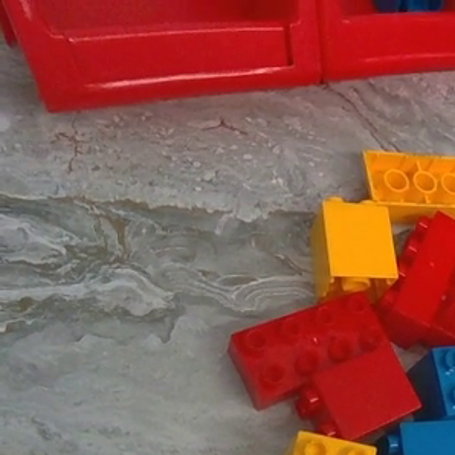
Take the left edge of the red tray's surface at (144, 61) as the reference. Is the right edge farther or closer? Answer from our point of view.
Farther
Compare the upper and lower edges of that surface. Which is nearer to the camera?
Upper
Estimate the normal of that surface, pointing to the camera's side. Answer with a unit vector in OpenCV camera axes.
[0.35, 0.37, -0.86]
